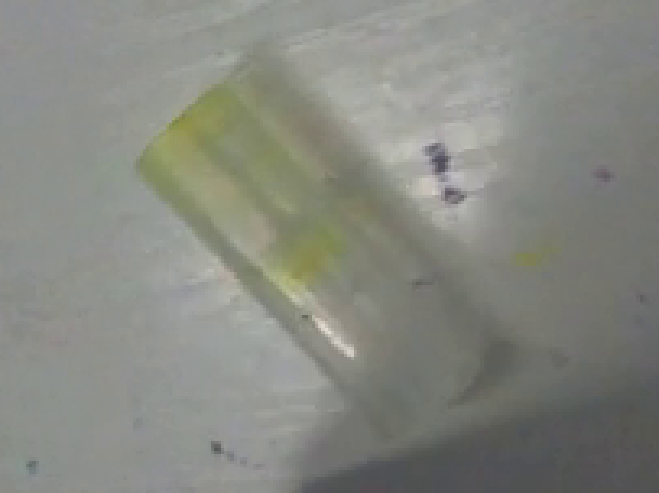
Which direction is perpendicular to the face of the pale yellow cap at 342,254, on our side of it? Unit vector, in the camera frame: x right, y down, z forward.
[-0.38, 0.40, -0.84]
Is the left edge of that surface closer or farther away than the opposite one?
Farther away
